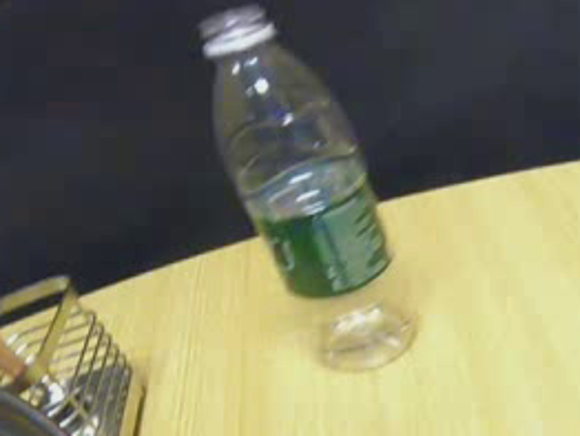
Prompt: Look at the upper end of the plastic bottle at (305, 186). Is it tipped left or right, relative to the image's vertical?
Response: Left.

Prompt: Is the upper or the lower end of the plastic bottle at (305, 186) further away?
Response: The lower end.

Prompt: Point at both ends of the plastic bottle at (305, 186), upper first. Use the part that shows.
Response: (232, 9) and (373, 368)

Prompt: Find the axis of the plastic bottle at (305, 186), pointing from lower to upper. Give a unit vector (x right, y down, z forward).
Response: (-0.32, -0.90, -0.31)

